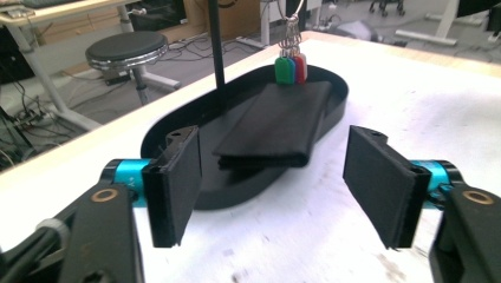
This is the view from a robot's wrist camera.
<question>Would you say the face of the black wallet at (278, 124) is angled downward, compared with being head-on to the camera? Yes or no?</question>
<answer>no</answer>
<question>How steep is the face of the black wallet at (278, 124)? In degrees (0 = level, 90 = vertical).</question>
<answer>10°</answer>
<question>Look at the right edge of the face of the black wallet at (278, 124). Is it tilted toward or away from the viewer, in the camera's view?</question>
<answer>toward the viewer</answer>
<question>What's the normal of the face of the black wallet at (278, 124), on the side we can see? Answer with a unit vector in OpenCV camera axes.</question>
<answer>x=-0.16, y=-0.84, z=-0.51</answer>
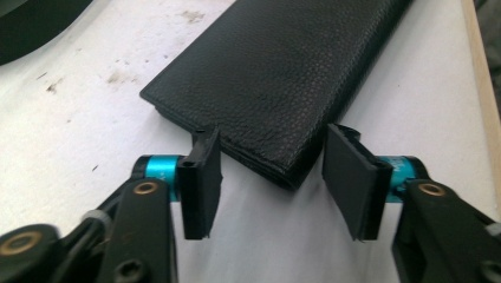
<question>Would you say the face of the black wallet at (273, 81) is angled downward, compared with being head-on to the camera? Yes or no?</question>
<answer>no</answer>
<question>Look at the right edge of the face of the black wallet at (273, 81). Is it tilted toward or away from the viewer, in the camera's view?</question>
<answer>toward the viewer</answer>
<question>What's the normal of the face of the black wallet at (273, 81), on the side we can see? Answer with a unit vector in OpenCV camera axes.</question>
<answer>x=-0.18, y=-0.48, z=-0.86</answer>
